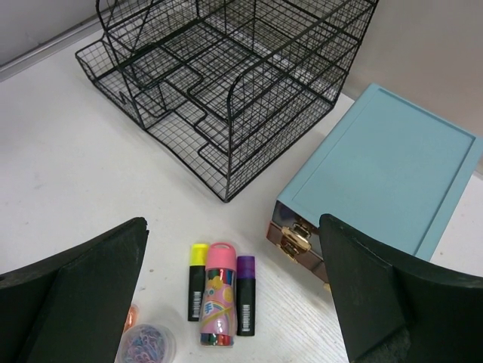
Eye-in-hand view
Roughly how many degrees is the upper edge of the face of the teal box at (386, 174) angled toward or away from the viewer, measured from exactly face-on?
31 deg away from the viewer
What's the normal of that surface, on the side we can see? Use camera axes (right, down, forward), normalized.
[-0.01, -0.46, -0.89]
